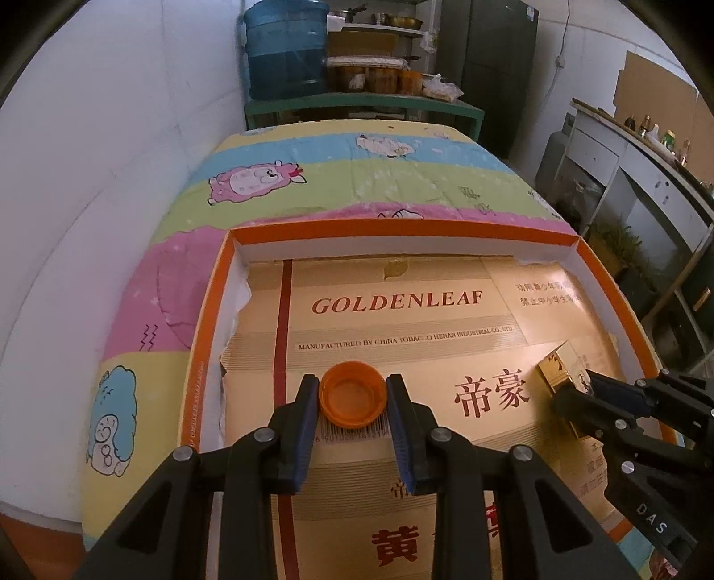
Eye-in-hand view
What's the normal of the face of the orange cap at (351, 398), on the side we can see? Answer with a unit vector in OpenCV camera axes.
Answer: [0.00, -0.28, -0.96]
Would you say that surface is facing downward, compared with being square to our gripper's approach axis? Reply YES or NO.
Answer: NO
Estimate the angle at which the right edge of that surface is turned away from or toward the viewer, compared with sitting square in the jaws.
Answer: Toward by 1°.
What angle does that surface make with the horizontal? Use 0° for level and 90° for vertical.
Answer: 25°.
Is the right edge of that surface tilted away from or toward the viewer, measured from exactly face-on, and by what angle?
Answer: Toward by 1°.
